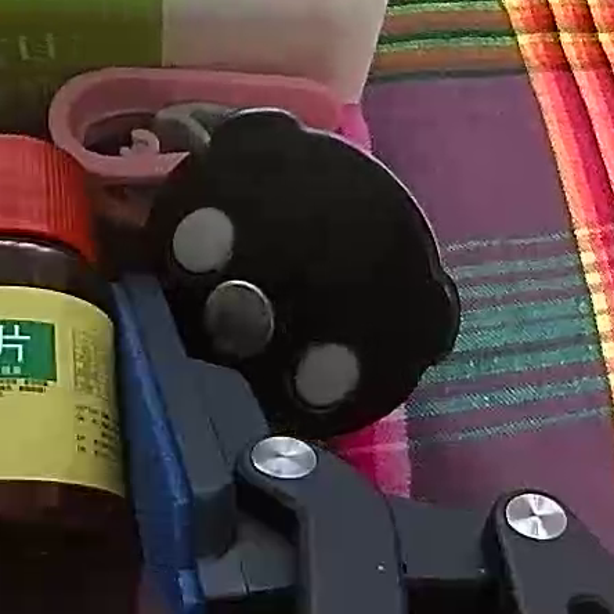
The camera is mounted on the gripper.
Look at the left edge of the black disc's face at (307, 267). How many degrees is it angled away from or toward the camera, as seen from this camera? away from the camera by 6°
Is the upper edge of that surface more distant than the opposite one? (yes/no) no
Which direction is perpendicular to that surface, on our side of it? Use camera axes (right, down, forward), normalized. x=-0.10, y=0.24, z=-0.97
